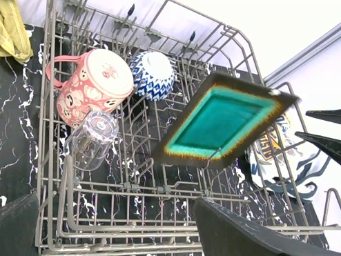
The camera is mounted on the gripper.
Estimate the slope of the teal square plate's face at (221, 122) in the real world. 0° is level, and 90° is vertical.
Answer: 76 degrees
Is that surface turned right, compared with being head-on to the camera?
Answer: yes
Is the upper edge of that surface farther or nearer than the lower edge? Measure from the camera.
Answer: nearer
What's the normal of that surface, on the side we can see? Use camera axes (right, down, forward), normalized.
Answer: (0.18, 0.71, -0.68)
